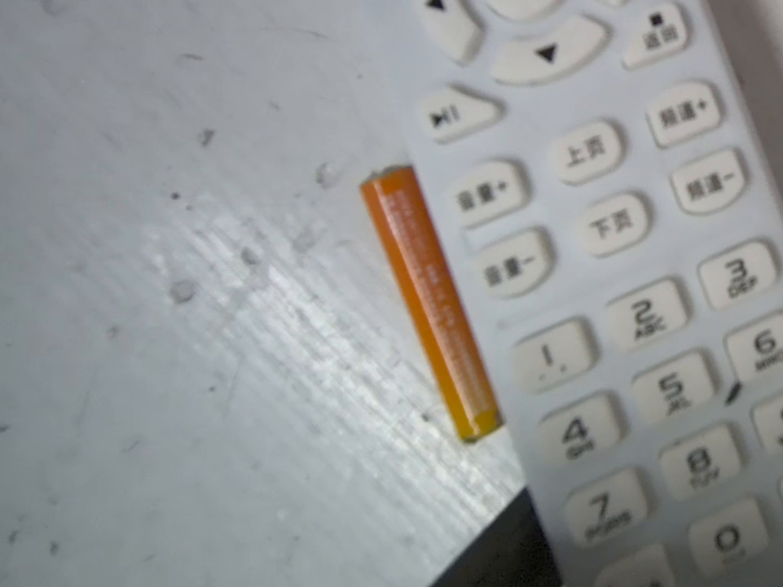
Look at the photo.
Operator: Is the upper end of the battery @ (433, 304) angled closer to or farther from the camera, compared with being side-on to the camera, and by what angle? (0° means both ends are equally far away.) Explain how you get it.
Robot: Ends: upper (379, 170); lower (486, 435)
Axis, lower to upper (right, down, forward): x=-0.37, y=-0.93, z=0.07
Result: 2 degrees farther.
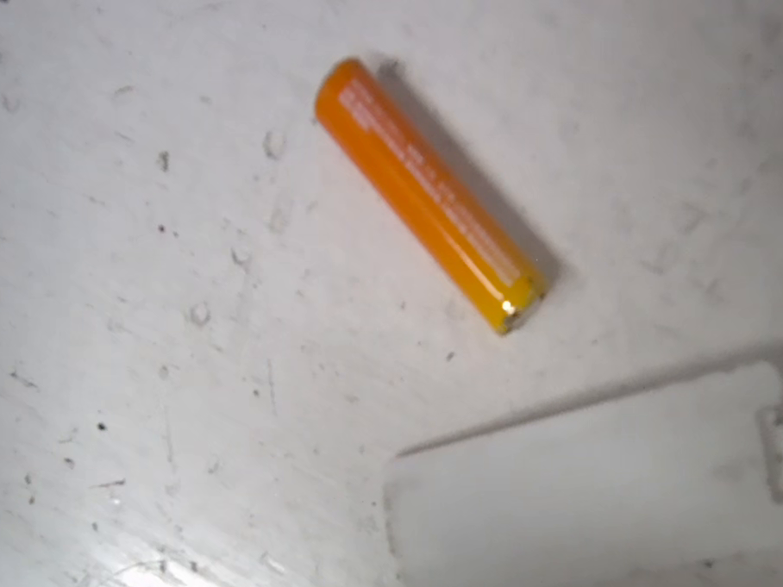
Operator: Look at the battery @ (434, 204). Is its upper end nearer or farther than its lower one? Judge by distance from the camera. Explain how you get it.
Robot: Ends: upper (327, 77); lower (527, 314)
Axis, lower to upper (right, down, forward): x=-0.65, y=-0.69, z=0.30
Result: Farther.
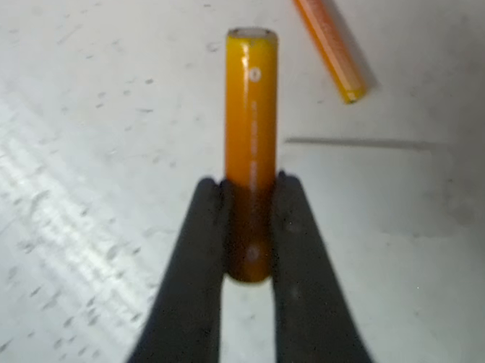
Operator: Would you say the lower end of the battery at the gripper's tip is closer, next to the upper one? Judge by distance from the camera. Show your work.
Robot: Ends: lower (248, 282); upper (252, 28)
Axis, upper to lower (right, down, forward): x=-0.02, y=0.93, z=0.36
Result: No.
